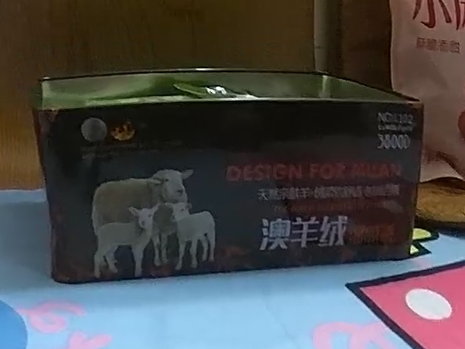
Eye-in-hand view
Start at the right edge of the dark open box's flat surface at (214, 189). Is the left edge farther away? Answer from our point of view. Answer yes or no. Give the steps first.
Normal (right, down, forward): [0.31, 0.24, -0.92]
Result: no
